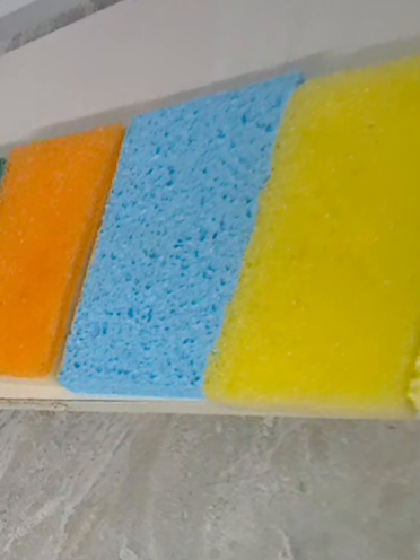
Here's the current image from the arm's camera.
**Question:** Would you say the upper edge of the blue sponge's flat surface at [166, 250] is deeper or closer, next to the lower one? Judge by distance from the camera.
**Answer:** Deeper.

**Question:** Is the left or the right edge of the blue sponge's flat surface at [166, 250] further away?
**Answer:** Left.

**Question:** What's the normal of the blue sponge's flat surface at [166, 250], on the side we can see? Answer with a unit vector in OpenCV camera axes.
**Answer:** x=-0.47, y=-0.40, z=-0.79

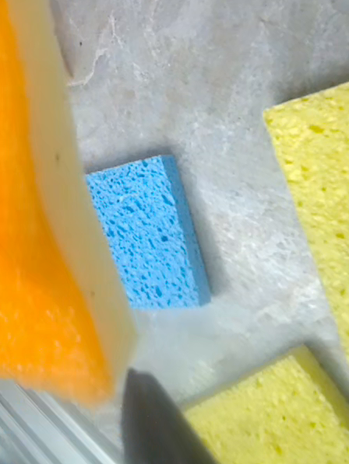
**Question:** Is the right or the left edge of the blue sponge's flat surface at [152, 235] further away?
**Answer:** Left.

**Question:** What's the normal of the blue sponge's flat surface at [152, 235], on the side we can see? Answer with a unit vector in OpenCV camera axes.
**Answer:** x=-0.47, y=0.16, z=-0.87

